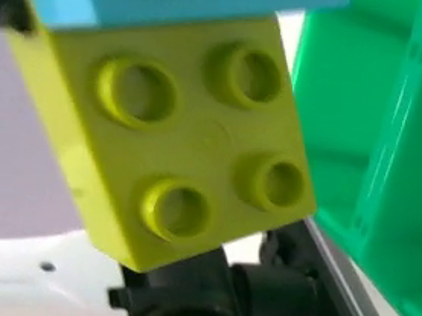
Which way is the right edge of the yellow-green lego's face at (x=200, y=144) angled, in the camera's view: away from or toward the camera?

Away from the camera.

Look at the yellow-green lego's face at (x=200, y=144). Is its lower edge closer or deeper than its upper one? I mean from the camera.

Deeper.

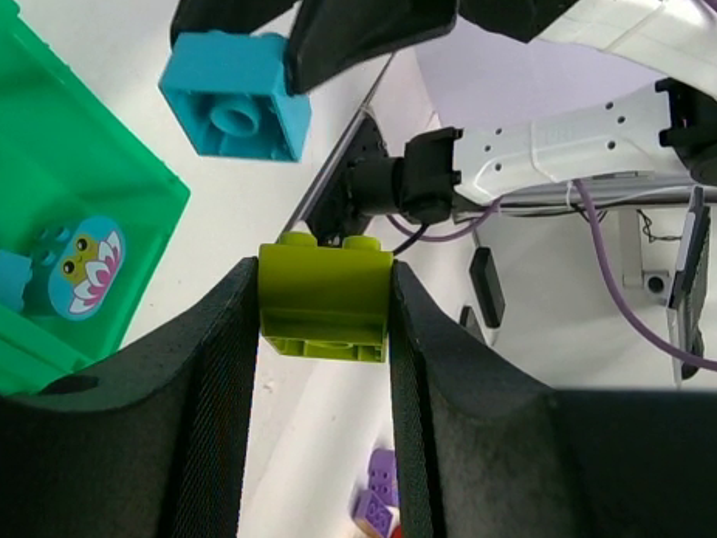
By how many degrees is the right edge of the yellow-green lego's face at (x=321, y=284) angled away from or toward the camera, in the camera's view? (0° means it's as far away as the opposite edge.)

6° toward the camera.

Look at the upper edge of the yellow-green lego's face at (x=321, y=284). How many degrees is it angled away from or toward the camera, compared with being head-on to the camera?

8° toward the camera.

